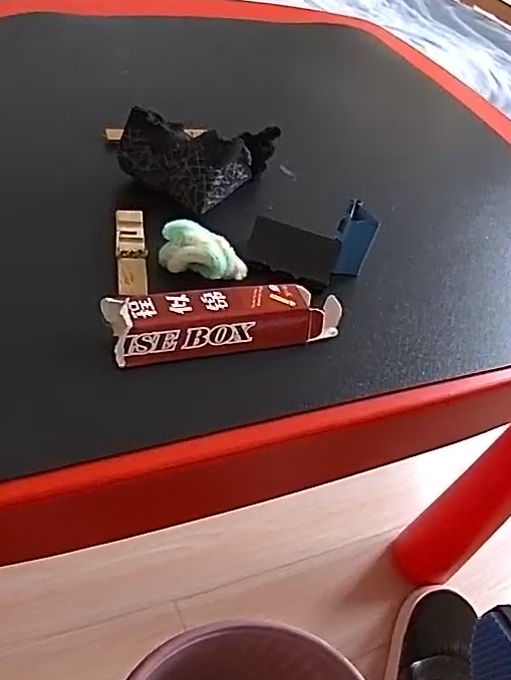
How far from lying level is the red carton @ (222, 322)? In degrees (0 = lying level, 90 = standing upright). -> 1 degree.
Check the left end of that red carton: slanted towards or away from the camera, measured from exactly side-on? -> Towards the camera.
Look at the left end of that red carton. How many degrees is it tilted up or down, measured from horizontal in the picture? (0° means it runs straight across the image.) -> 5 degrees down.
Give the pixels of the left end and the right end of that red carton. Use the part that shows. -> (103, 334) and (342, 314)
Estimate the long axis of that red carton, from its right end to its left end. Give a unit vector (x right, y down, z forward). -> [-0.90, 0.09, -0.42]
